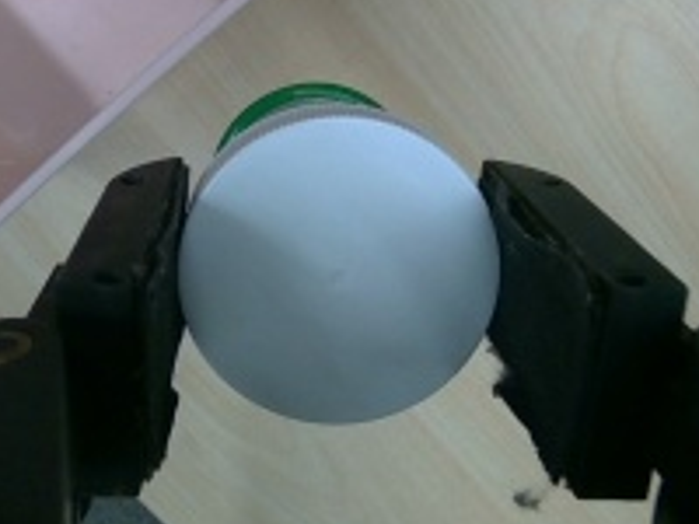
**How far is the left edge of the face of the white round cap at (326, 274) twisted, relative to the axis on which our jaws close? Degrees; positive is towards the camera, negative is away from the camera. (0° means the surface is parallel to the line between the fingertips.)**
1

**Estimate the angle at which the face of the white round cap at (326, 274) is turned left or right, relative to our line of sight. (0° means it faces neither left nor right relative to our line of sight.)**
Right by 6 deg

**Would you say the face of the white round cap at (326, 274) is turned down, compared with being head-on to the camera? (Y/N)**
Y

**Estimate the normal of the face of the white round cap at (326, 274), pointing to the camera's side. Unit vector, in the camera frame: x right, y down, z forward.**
[0.12, 0.29, -0.95]

